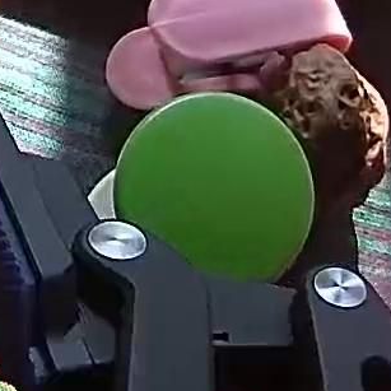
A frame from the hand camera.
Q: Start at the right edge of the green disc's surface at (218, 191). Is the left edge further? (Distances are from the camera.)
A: No
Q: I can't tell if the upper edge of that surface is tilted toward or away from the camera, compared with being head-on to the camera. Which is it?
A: Away
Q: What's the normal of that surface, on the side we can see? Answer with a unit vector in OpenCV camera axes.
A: [0.31, -0.33, -0.89]
